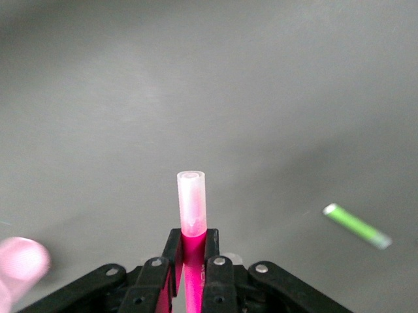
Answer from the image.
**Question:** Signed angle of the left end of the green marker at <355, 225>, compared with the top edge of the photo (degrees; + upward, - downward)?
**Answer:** 32

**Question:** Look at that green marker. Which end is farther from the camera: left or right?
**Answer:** Right.

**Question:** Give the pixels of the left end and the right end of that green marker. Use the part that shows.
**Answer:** <325, 206> and <389, 246>

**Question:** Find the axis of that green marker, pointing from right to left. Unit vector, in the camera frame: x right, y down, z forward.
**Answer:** (-0.85, -0.52, -0.10)

